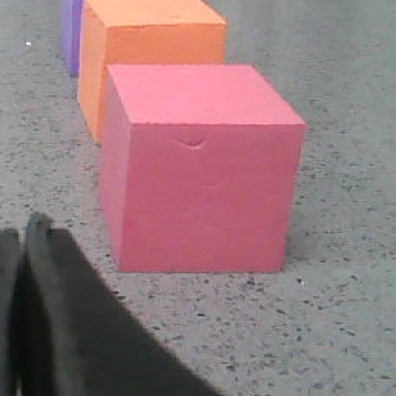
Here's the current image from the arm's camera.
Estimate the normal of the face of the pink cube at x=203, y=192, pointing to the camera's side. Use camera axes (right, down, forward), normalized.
[0.19, 0.49, -0.85]
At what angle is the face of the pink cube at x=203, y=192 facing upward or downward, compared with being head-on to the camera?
30° downward
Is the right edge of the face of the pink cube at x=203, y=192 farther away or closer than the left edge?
Farther away
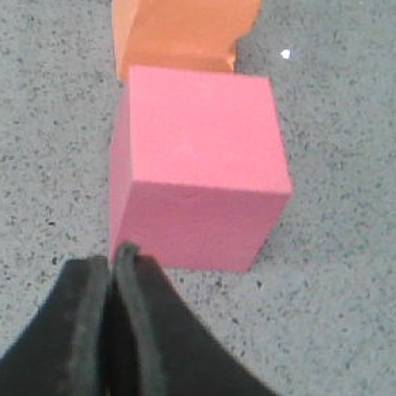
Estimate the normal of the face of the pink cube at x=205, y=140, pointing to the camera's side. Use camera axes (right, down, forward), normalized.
[0.22, -0.57, -0.79]
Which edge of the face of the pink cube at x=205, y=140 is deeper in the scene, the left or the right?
The right edge
